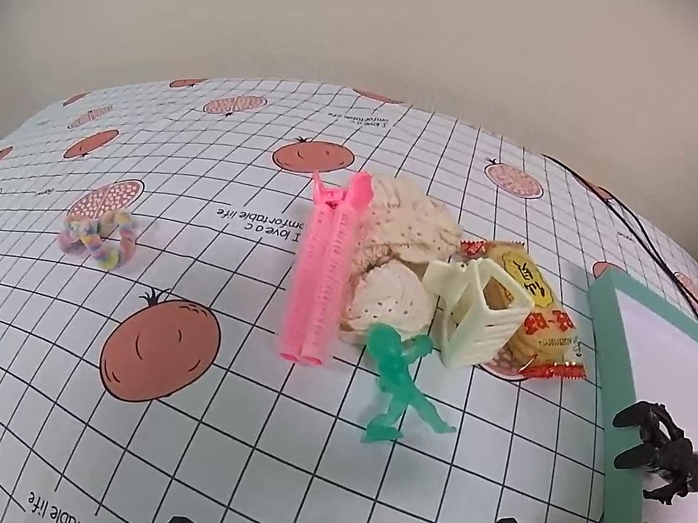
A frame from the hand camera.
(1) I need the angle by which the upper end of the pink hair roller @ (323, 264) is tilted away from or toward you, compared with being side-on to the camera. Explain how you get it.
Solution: Ends: upper (351, 167); lower (298, 363)
Axis, lower to upper (right, down, forward): (0.20, -0.86, 0.48)
Result: 29° away.
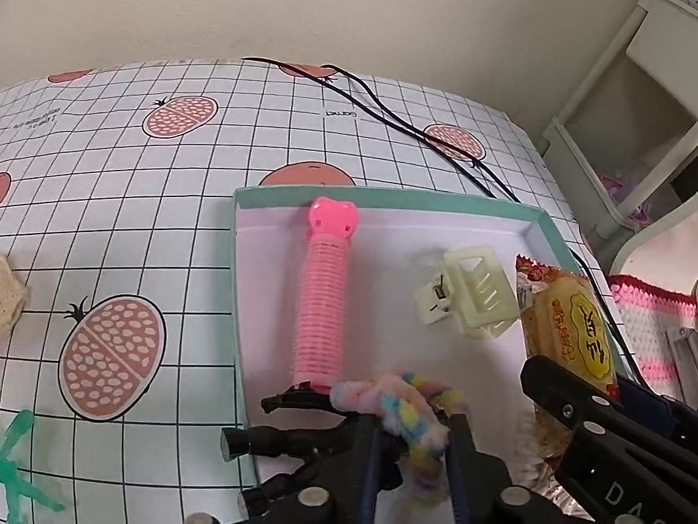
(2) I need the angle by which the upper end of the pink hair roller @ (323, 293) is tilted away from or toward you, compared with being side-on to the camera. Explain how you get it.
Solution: Ends: upper (334, 197); lower (316, 390)
Axis, lower to upper (right, down, forward): (0.05, -0.81, 0.58)
Result: 33° away.
